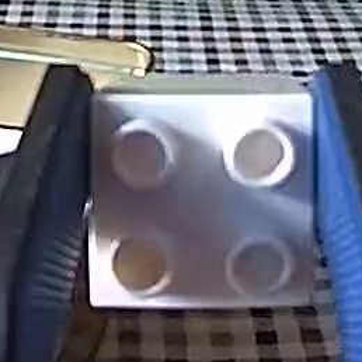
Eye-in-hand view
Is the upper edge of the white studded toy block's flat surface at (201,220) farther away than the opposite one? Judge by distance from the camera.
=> No.
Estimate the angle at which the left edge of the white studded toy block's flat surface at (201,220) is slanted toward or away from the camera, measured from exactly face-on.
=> 1 deg away.
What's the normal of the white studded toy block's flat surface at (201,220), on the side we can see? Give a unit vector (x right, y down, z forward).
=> (-0.03, 0.24, -0.97)
